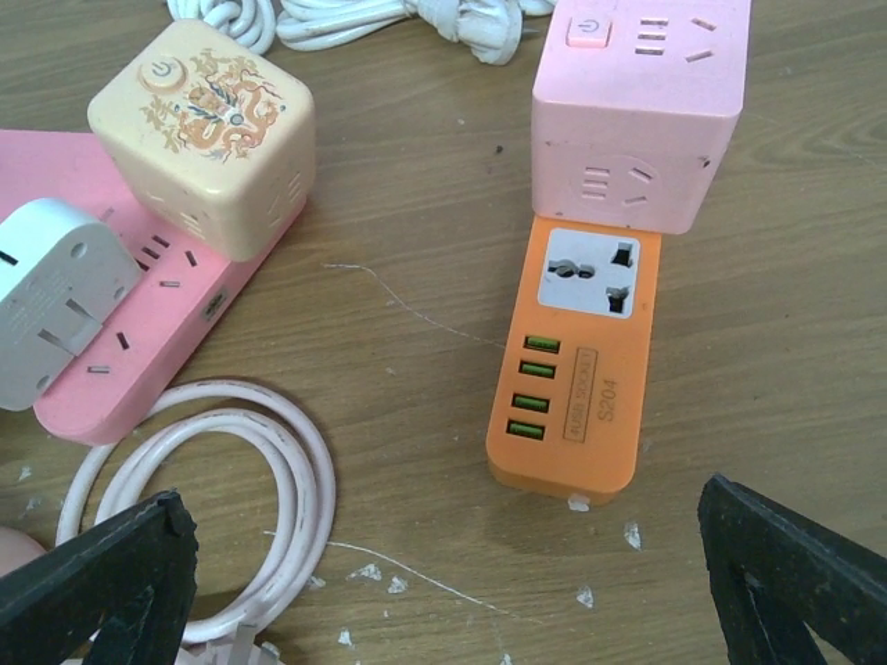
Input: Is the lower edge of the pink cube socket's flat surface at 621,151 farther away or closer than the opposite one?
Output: farther away
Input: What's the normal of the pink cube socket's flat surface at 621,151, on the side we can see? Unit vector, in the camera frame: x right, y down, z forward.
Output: (-0.24, 0.89, -0.40)
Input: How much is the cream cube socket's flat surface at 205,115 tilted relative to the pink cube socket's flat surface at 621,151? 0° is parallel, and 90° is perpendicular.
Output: 83 deg
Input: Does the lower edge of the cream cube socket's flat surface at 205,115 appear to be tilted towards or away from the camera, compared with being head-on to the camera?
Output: towards the camera
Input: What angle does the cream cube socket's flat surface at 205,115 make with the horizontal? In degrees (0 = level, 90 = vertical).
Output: 22 deg
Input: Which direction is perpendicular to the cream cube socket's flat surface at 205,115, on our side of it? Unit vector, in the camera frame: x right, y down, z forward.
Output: (0.21, -0.23, -0.95)
